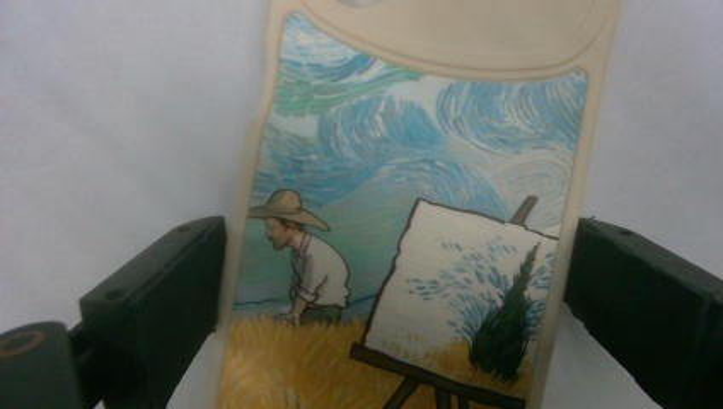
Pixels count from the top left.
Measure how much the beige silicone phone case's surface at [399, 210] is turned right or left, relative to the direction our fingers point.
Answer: Right by 1°.
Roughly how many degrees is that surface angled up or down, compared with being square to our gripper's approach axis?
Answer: Up by 19°.
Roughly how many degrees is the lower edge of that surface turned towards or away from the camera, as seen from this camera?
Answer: 0°.
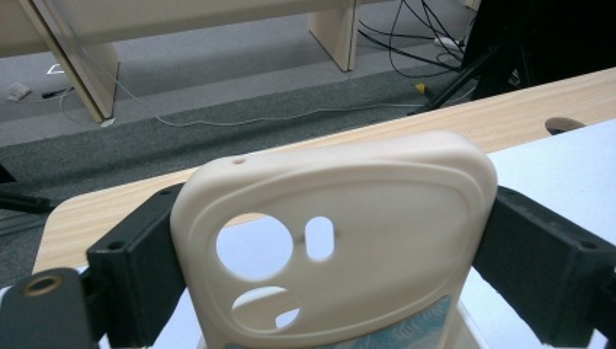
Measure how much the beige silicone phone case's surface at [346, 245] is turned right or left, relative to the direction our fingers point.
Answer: Right by 7°.
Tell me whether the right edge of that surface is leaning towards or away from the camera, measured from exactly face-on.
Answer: Away.
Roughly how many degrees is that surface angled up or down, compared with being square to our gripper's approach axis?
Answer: Down by 6°.
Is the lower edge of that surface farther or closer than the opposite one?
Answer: Farther.
